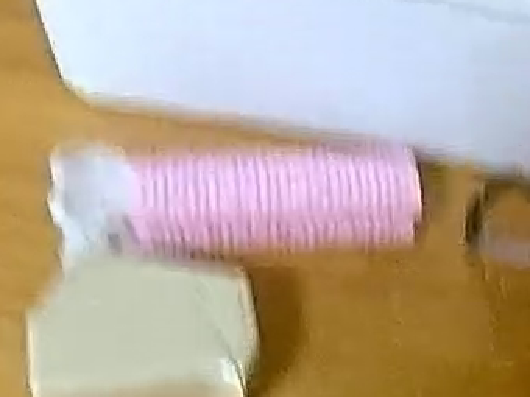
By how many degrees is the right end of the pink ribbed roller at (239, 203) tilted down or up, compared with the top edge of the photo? 2° up.
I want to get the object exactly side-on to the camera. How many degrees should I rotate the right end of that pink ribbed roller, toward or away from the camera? Turn it 7° toward the camera.
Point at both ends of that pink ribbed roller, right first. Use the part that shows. (423, 201) and (55, 213)
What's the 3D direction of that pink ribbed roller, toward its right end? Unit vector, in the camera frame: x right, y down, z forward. (0.99, -0.02, 0.15)
